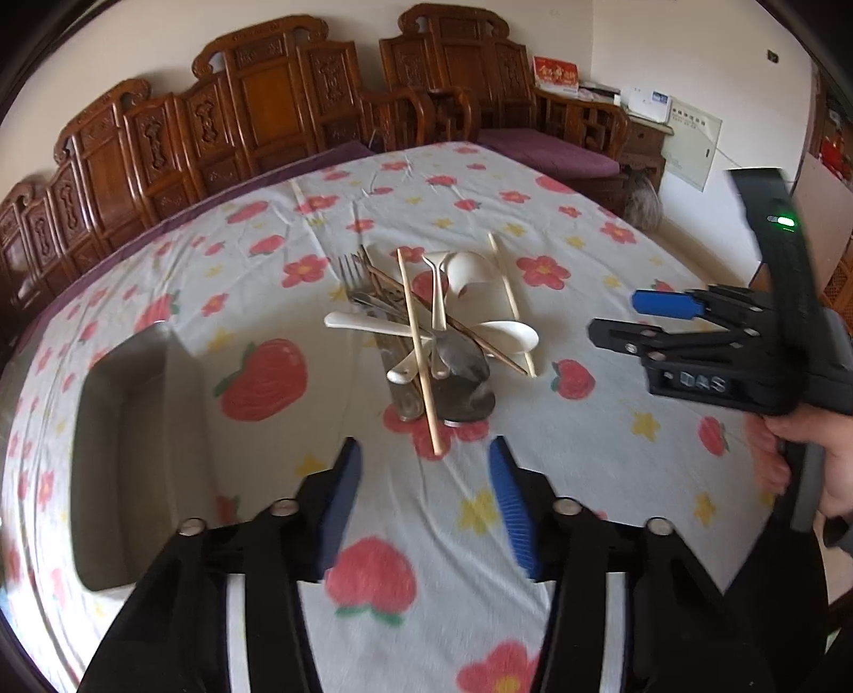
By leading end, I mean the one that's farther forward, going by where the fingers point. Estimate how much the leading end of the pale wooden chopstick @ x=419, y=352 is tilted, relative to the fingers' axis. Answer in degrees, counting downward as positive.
-37
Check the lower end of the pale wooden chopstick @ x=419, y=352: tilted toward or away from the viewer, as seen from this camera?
toward
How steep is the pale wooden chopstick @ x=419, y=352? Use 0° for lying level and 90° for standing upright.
0°
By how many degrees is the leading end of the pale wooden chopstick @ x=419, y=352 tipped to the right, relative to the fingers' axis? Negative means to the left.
-11
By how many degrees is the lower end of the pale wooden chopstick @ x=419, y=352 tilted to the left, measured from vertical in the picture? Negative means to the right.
-11
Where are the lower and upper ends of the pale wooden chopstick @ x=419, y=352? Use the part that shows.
x=440, y=456 and x=399, y=249
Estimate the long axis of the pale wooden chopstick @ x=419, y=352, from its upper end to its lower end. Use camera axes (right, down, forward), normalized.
[0.16, 0.75, -0.64]
